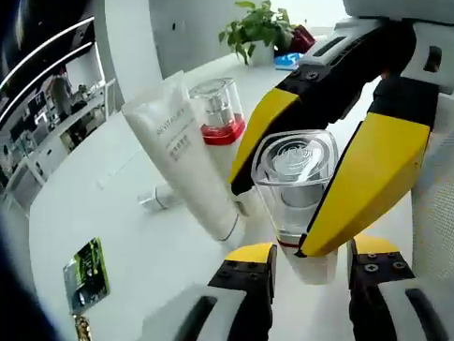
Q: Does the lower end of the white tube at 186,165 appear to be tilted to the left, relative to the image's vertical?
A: nope
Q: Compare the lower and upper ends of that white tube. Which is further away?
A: the lower end
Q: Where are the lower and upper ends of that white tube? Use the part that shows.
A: 234,239 and 151,85
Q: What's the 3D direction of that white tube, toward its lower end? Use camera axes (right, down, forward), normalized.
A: (0.34, 0.75, 0.57)
